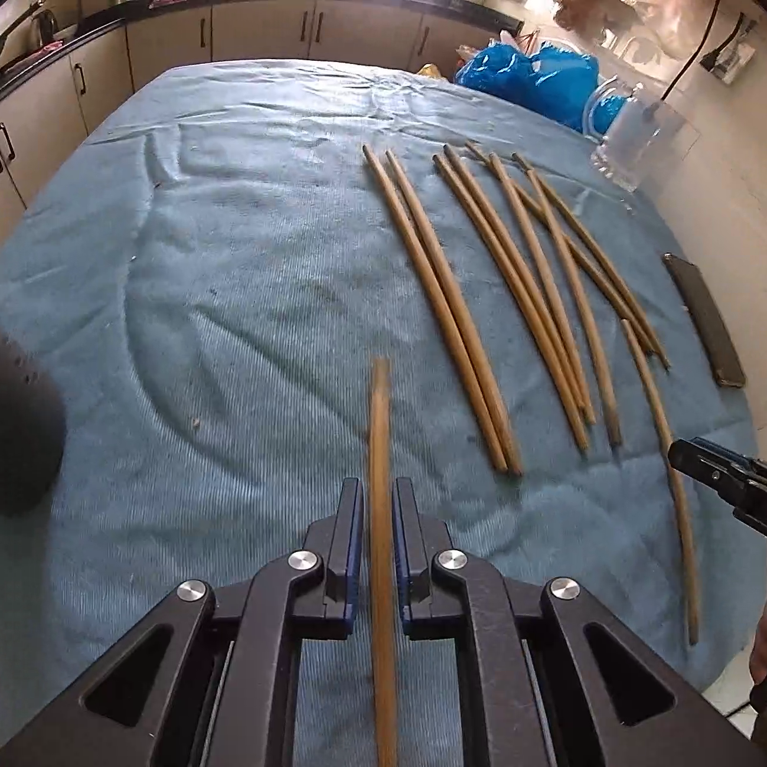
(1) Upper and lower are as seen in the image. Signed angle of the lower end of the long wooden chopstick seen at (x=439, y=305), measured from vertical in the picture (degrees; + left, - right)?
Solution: -23
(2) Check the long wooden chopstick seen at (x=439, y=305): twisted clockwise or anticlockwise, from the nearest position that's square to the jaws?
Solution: anticlockwise
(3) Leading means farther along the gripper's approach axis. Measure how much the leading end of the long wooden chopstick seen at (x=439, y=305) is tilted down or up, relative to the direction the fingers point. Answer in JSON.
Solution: {"direction": "up", "degrees": 55}
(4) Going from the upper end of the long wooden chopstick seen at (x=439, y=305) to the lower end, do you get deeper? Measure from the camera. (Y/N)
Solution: N
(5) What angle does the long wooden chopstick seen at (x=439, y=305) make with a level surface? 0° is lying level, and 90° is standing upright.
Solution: 0 degrees
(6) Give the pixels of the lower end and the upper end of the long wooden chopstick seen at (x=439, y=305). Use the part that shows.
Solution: (x=501, y=473) and (x=364, y=144)
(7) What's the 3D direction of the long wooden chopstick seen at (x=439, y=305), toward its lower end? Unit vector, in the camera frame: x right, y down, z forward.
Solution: (0.27, 0.90, -0.34)
